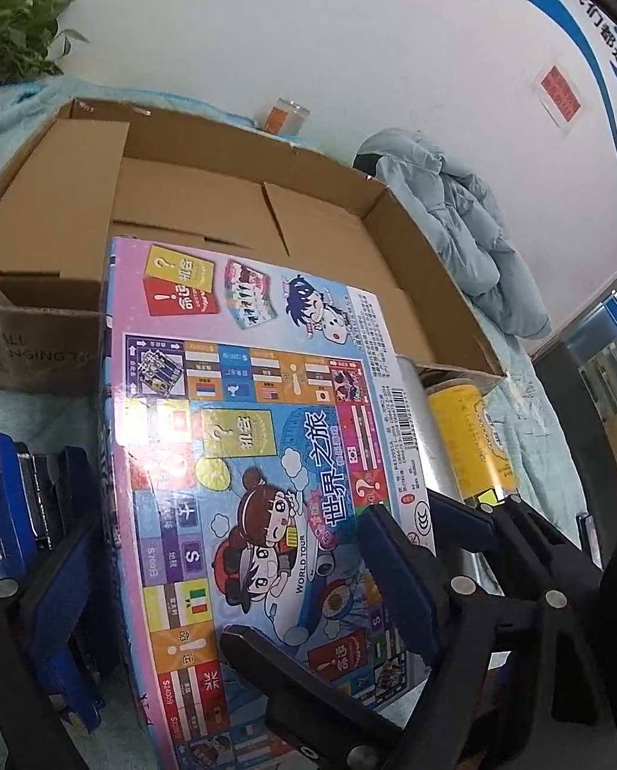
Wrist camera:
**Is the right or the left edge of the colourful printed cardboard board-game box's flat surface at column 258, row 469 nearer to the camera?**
the left edge

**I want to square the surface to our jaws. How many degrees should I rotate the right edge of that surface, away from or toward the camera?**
turn it toward the camera by 23 degrees

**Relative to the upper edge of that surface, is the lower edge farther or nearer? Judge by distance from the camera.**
nearer

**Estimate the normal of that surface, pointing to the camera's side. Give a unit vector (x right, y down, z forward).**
[0.57, -0.36, -0.74]

